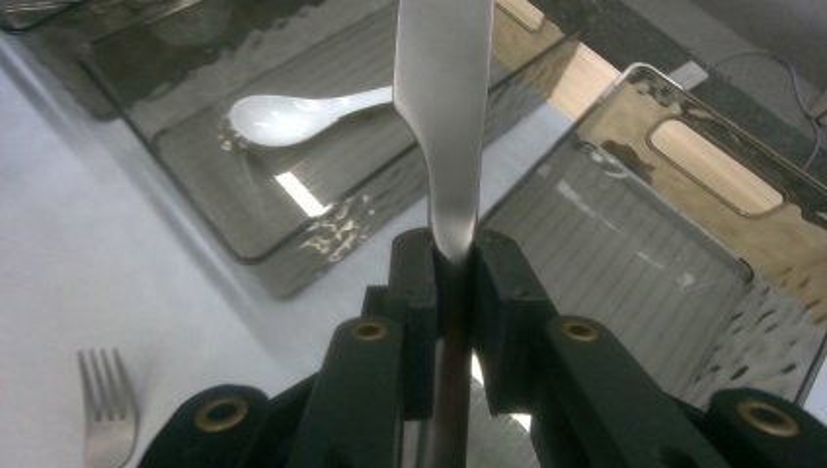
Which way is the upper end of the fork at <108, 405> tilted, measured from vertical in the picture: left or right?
Left
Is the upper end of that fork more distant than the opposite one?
Yes
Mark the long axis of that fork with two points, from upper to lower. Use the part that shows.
<100, 346> and <118, 467>
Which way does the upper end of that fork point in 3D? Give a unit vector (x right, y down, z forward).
[-0.38, -0.87, 0.32]
